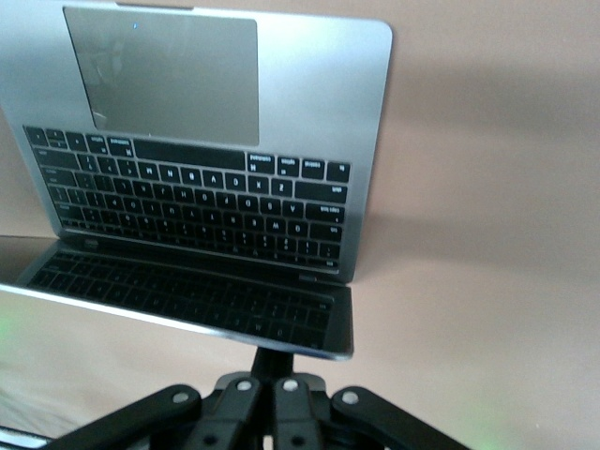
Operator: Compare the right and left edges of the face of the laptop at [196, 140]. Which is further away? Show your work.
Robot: Normal (right, down, forward): (-0.19, 0.53, -0.83)
Result: left
